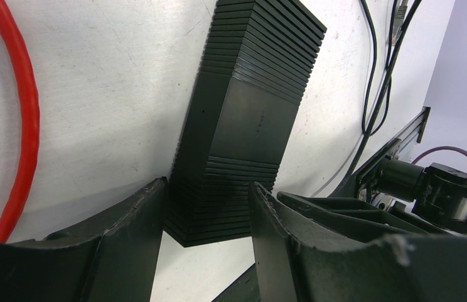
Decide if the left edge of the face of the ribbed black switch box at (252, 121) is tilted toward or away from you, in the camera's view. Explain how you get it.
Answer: Normal (right, down, forward): (0.67, 0.28, -0.68)
Result: toward me
